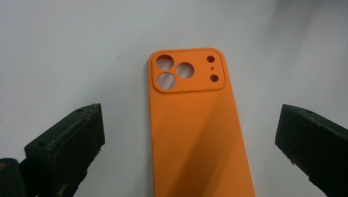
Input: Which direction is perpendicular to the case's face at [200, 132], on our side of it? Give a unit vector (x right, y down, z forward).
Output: [0.04, -0.33, -0.94]
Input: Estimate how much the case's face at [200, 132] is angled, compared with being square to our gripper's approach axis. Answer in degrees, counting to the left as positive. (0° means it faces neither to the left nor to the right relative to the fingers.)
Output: -3
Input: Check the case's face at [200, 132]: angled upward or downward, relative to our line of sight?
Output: Upward
